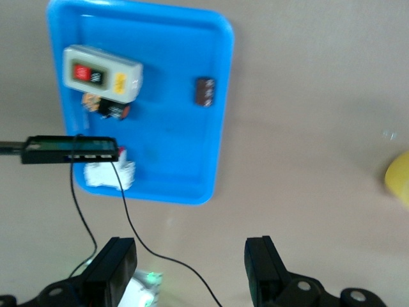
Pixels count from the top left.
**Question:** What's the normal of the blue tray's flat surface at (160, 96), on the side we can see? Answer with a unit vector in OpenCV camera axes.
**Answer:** (-0.06, 0.46, -0.88)

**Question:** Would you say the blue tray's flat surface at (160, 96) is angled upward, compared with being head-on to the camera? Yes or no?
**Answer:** No.

